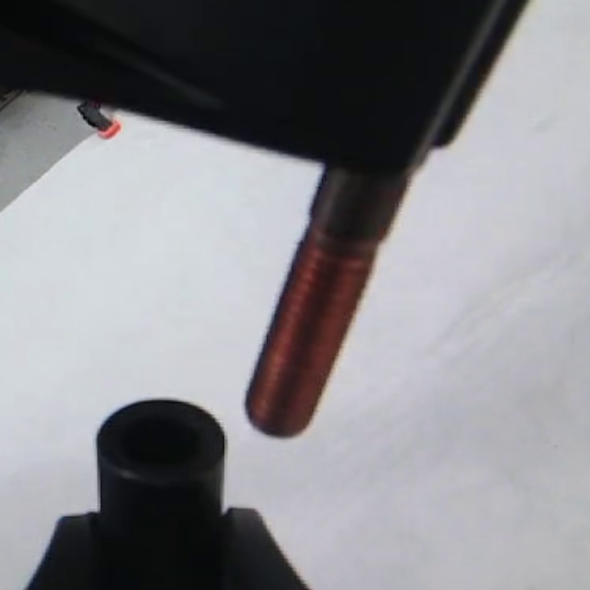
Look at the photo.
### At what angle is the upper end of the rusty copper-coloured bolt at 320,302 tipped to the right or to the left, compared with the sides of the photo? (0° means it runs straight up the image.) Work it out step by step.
Ends: upper 375,164; lower 269,434
Result: 22° to the right

